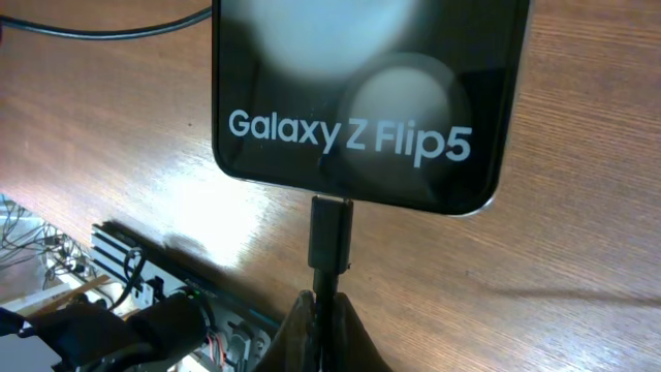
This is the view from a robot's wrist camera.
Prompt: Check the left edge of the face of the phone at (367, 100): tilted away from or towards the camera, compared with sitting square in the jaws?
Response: away

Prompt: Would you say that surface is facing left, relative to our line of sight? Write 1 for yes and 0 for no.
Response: 1

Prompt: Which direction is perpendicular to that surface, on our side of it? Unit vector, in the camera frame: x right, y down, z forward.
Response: x=-0.38, y=0.17, z=-0.91

